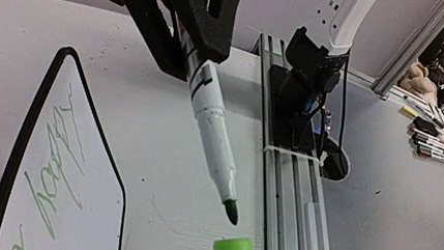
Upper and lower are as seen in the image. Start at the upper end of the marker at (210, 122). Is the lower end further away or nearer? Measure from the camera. nearer
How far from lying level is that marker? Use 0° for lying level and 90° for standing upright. 13 degrees
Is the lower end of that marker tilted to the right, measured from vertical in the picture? yes
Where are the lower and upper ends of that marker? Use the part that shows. (236, 224) and (186, 19)
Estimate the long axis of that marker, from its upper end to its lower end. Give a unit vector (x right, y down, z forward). (0.23, 0.88, -0.42)
